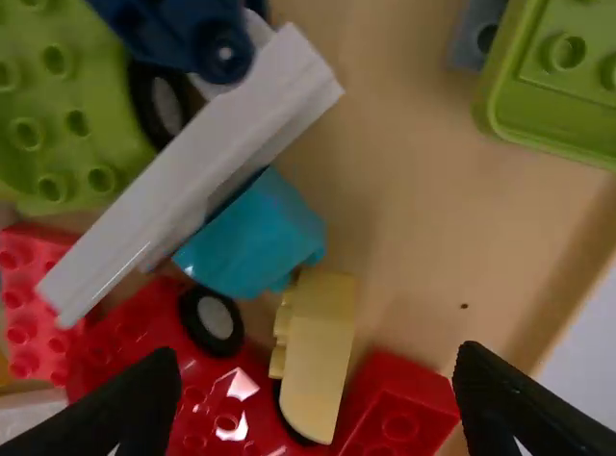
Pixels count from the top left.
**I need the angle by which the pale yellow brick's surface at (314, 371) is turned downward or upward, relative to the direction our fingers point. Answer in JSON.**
{"direction": "up", "degrees": 16}

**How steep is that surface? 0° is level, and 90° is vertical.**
10°

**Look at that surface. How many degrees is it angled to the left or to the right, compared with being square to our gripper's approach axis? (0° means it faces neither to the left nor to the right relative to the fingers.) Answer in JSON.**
{"direction": "left", "degrees": 3}

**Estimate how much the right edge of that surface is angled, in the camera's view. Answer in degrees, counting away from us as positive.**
-4

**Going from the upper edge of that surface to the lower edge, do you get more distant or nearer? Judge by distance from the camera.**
More distant

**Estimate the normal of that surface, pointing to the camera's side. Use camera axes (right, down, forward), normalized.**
(-0.08, 0.17, -0.98)

